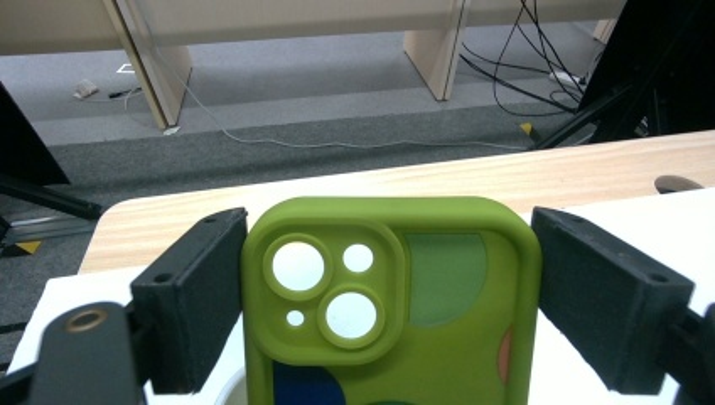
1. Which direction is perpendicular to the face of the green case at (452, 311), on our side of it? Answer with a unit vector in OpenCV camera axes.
(0.00, 0.13, -0.99)
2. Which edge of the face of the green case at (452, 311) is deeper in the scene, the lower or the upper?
lower
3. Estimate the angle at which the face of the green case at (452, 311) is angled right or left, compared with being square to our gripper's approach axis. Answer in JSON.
{"direction": "none", "degrees": 0}
